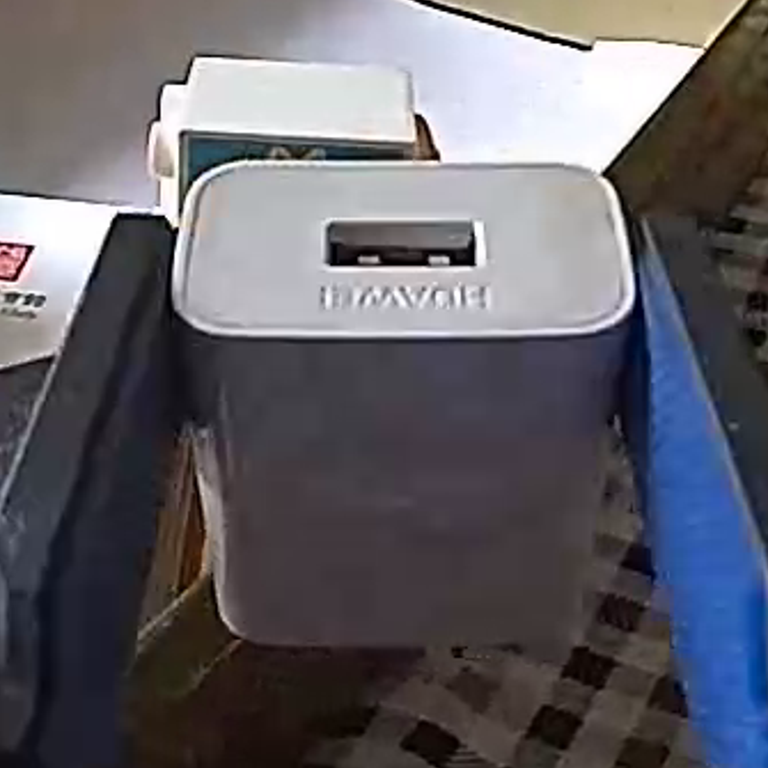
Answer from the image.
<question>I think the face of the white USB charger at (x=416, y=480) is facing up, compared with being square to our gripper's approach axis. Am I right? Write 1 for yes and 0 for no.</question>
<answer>0</answer>
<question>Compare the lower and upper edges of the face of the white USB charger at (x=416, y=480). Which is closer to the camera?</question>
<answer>the upper edge</answer>
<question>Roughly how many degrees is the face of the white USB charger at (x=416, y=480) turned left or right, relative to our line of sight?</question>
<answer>2° right</answer>
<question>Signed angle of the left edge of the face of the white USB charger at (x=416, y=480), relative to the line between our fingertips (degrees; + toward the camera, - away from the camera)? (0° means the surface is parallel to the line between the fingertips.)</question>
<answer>0</answer>
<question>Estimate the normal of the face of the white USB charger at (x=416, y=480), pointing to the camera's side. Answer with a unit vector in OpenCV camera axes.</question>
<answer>(0.00, 0.72, -0.69)</answer>
